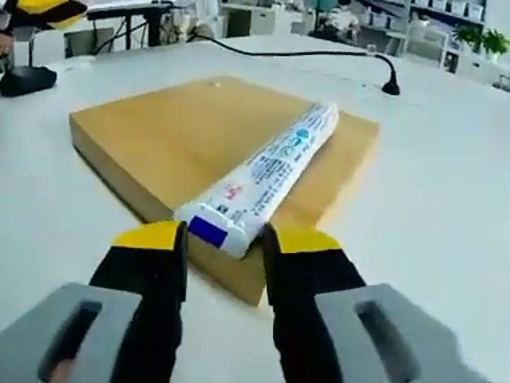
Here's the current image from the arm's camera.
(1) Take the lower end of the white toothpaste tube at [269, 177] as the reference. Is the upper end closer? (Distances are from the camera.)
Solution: Nope
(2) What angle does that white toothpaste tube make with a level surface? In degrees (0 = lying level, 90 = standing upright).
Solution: 2°
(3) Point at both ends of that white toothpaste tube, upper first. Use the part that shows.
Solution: [334, 105] and [198, 244]
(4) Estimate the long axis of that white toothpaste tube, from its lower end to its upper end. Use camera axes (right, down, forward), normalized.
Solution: (0.51, -0.51, 0.69)
